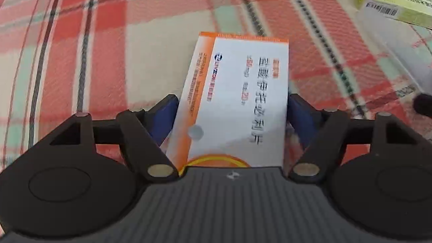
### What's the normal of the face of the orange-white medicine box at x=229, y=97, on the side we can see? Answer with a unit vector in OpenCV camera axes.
(-0.10, -0.29, -0.95)

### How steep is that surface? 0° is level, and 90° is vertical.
4 degrees.

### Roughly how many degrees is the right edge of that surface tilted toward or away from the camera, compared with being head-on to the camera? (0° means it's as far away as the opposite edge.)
3 degrees toward the camera.

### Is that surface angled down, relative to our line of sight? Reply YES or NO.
NO

